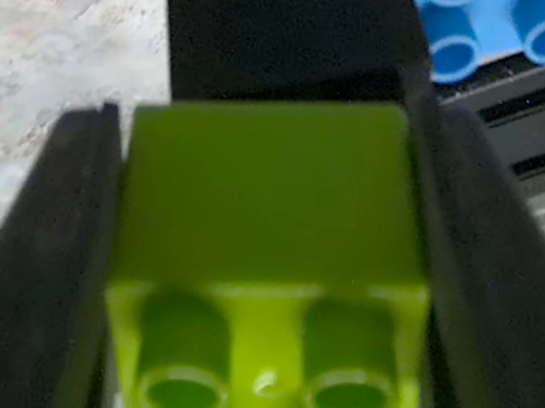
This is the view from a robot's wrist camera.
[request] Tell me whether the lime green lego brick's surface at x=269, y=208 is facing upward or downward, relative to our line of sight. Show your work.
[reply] Normal (right, down, forward): x=-0.03, y=-0.48, z=-0.88
Result: upward
